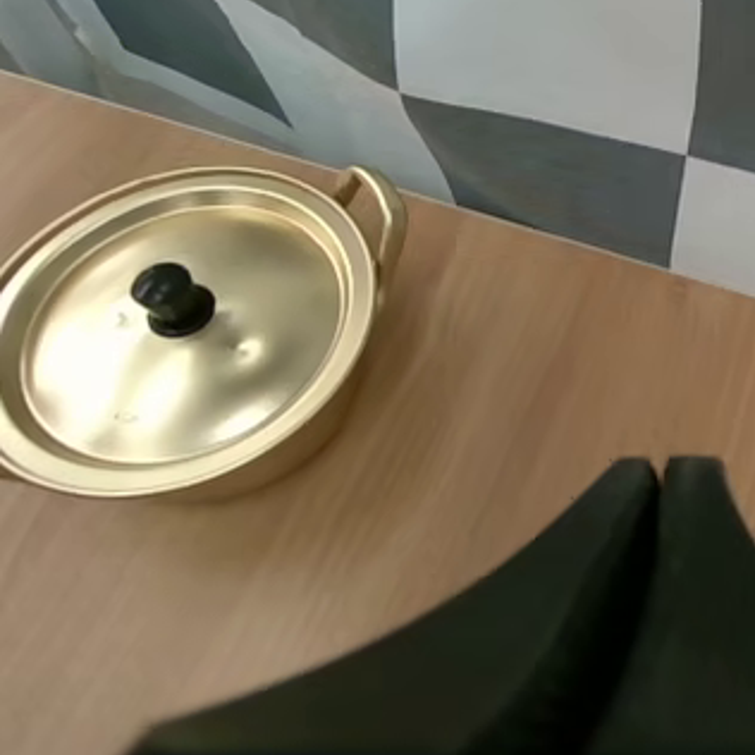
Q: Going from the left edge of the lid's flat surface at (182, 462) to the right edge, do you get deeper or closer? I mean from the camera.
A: closer
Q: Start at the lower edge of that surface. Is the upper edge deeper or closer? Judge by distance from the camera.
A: deeper
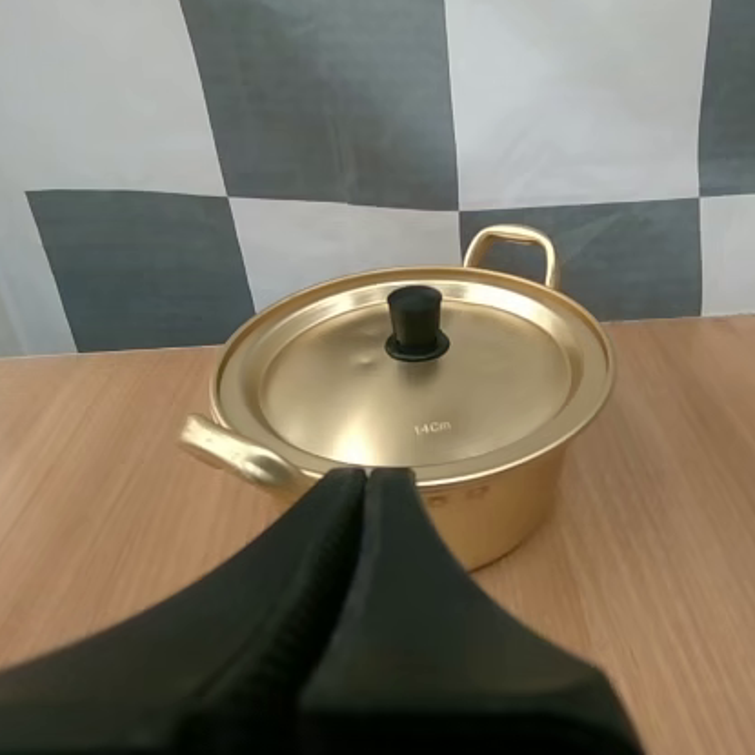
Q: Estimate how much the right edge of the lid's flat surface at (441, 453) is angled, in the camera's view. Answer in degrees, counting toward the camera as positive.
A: 7
